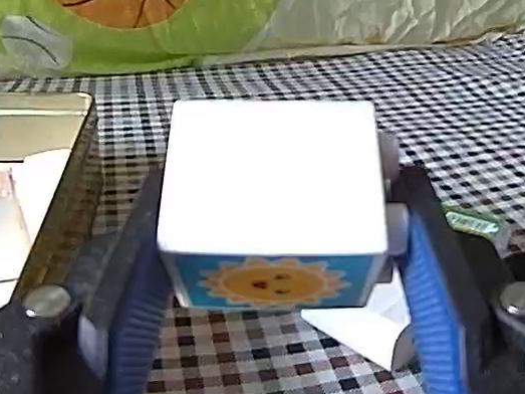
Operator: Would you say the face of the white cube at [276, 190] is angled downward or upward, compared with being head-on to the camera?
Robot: up
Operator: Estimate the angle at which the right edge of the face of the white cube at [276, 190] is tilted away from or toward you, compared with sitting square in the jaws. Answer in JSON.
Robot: {"direction": "toward", "degrees": 1}
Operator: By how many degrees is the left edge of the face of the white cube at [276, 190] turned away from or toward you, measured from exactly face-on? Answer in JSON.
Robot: {"direction": "away", "degrees": 1}
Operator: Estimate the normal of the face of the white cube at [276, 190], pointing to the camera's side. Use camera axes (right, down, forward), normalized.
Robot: [-0.04, -0.45, -0.89]
